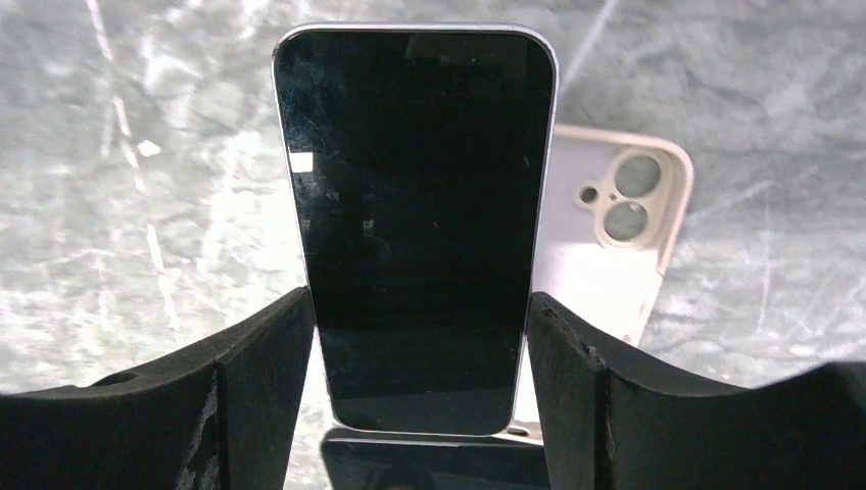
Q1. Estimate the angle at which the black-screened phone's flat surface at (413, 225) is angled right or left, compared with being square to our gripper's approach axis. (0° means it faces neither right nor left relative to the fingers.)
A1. Left by 1 deg

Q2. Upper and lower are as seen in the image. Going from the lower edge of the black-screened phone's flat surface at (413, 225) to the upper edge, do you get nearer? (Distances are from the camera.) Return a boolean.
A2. True

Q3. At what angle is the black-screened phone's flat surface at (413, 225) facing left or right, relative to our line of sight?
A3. Left by 5 deg

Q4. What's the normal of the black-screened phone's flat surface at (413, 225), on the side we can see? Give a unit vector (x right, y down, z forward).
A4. (-0.04, 0.50, -0.87)

